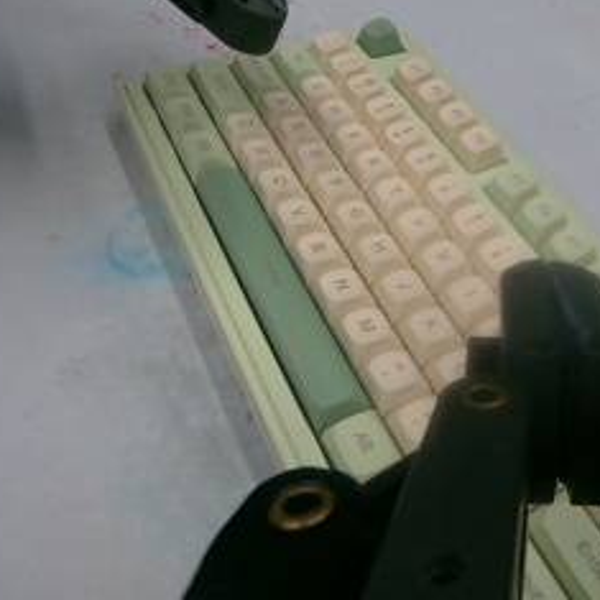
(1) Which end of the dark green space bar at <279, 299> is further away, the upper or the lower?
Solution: the upper end
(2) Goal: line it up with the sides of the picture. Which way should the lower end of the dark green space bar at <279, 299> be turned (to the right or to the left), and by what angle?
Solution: turn it to the left by 27°
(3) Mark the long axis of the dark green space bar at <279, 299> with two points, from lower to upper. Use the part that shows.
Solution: <342, 421> and <212, 169>
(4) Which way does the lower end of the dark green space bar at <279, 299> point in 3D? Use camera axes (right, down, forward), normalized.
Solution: (0.37, 0.72, -0.58)
